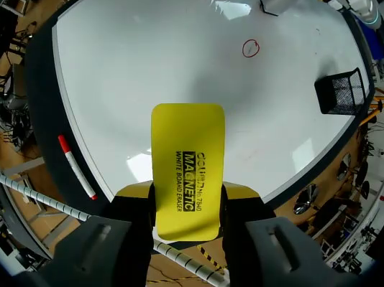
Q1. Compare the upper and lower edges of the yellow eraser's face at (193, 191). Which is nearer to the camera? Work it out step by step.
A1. Normal (right, down, forward): [0.12, 0.13, -0.98]
Result: the upper edge

